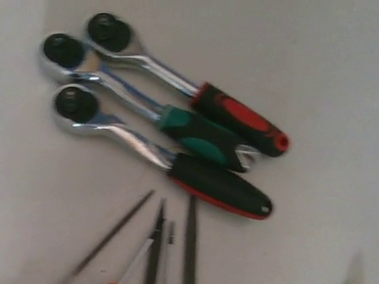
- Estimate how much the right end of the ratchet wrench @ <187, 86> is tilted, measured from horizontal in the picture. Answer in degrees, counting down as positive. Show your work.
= Ends: right <286, 149>; left <87, 23>
Result: 32
